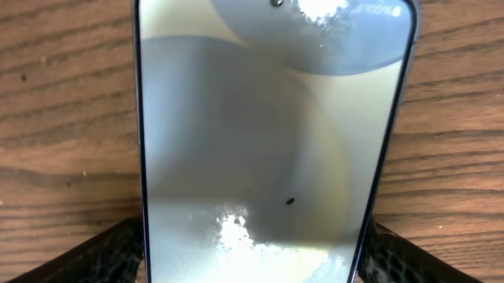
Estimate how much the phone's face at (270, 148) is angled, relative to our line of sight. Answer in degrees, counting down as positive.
18
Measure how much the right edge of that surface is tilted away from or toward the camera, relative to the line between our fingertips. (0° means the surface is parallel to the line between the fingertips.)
Away from the camera by 1 deg
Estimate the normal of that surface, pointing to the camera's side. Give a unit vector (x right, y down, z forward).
(0.01, 0.29, -0.96)
